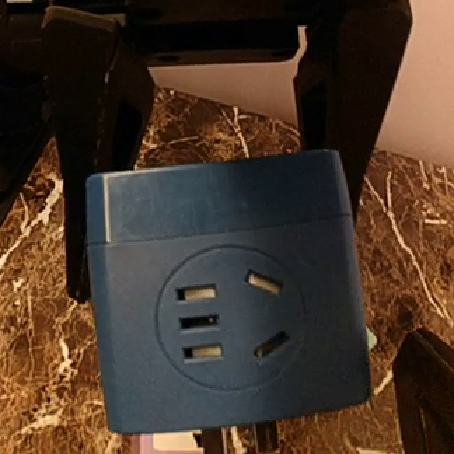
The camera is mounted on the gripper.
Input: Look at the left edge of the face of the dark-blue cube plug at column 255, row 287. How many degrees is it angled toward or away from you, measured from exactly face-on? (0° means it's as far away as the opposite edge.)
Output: Toward by 7°.
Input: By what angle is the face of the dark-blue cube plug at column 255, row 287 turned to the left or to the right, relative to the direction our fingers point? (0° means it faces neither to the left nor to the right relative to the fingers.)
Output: 0°.
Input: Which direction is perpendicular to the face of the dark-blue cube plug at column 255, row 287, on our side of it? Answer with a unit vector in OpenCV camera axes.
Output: (0.06, -0.08, -0.99)
